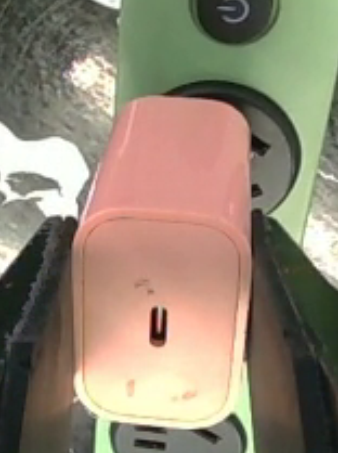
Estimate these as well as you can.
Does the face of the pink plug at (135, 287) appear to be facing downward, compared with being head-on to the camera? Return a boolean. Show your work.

Normal (right, down, forward): [-0.10, 0.46, -0.88]
Result: True

